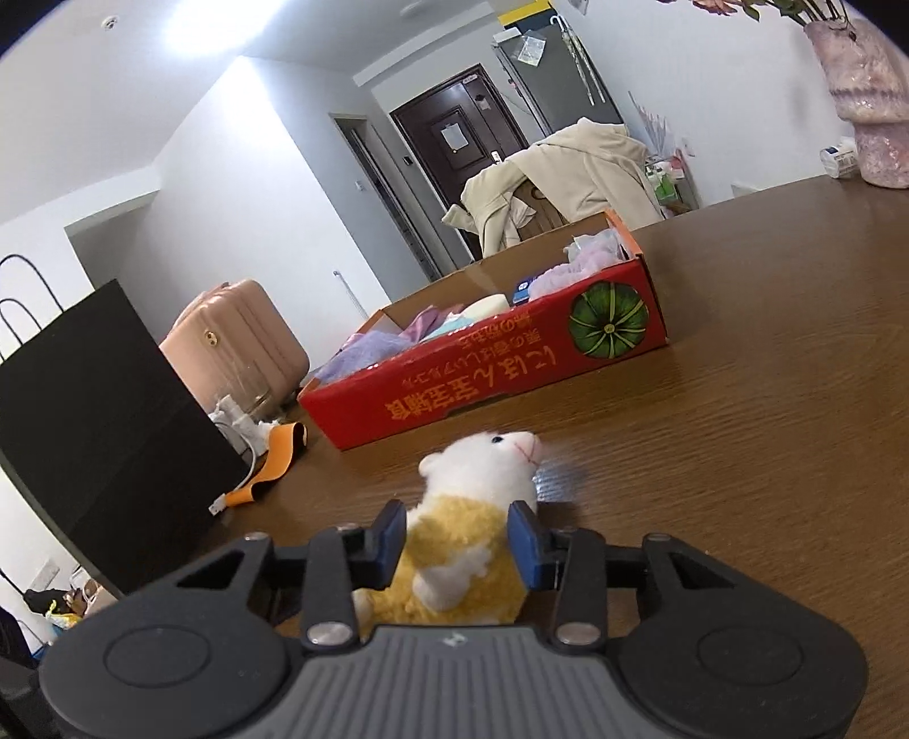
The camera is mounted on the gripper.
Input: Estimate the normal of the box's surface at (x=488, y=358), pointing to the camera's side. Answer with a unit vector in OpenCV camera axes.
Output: (-0.20, 0.55, -0.81)
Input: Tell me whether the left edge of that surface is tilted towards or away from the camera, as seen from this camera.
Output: away from the camera
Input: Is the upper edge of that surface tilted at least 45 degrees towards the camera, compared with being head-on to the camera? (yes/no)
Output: no
